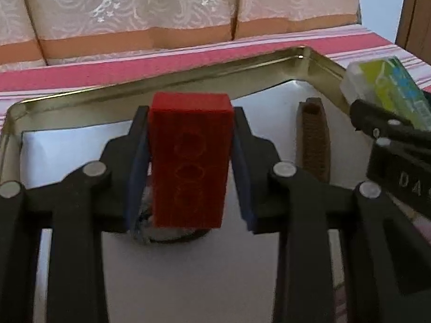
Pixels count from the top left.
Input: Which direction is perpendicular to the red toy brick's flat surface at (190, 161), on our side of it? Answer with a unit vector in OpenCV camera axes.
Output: (0.05, 0.59, -0.81)
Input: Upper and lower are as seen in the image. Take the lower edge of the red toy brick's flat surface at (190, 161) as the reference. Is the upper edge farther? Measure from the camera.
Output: nope
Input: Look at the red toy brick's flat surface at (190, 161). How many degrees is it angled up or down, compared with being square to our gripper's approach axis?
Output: up by 3°
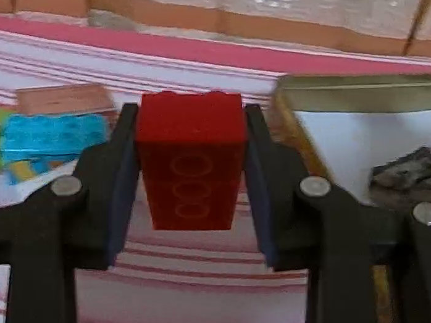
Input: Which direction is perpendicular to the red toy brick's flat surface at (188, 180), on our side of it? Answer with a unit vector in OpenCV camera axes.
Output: (0.03, 0.79, -0.62)
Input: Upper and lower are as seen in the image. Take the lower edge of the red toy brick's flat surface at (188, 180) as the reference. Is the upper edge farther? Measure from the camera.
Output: nope
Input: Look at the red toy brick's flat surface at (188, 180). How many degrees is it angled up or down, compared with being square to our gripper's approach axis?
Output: down by 15°
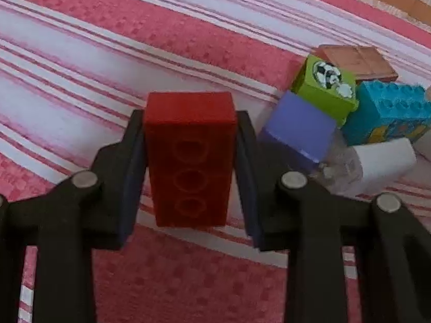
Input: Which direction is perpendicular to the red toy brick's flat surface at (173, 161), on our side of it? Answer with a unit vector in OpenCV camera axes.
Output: (0.09, 0.64, -0.76)
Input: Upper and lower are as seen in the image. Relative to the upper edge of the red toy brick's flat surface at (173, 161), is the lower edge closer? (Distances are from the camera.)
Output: nope
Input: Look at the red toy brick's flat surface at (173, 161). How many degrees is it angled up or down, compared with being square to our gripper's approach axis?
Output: down by 3°
